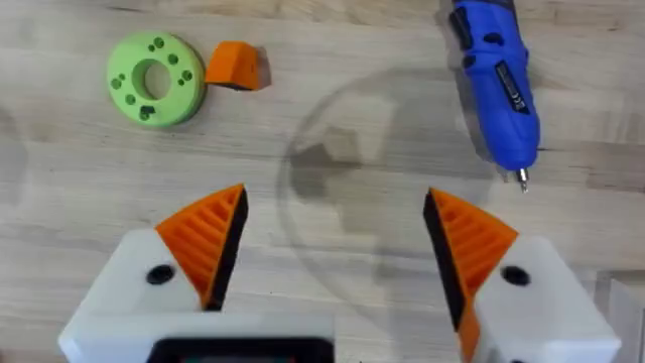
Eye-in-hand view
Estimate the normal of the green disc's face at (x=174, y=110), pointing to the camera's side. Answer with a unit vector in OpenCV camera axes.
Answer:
x=-0.06, y=0.19, z=-0.98
